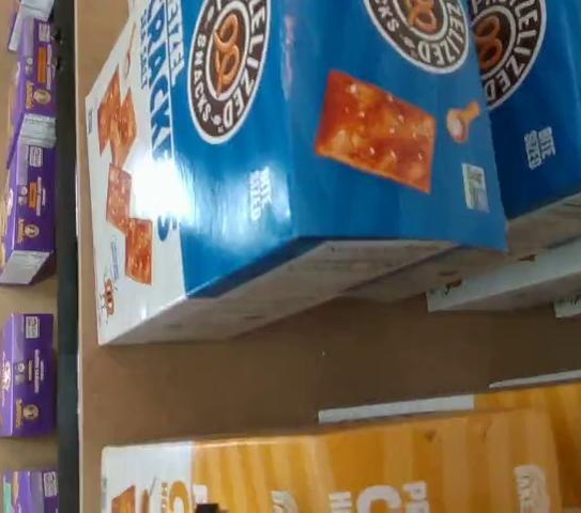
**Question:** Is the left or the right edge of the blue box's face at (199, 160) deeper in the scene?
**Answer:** The left edge

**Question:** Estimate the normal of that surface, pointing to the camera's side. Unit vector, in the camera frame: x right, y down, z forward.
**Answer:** x=-0.86, y=-0.05, z=-0.51

